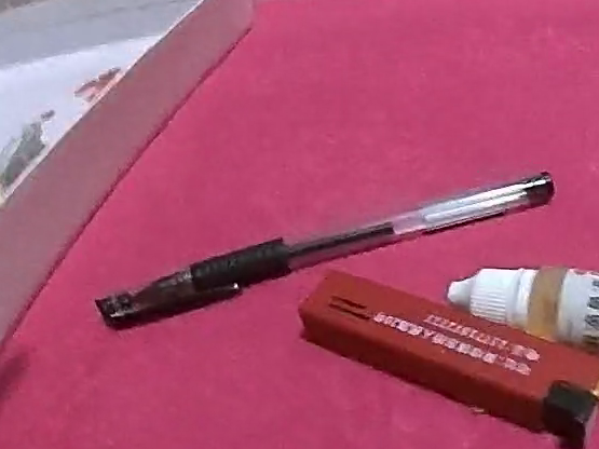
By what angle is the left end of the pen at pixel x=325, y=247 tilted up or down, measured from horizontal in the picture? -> down by 16°
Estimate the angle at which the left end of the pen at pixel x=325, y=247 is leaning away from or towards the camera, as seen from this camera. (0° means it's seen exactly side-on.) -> away by 1°
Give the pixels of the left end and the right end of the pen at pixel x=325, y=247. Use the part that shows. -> x=100, y=317 and x=554, y=186
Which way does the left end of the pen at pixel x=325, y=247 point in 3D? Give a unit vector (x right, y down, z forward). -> x=-0.96, y=0.28, z=0.05
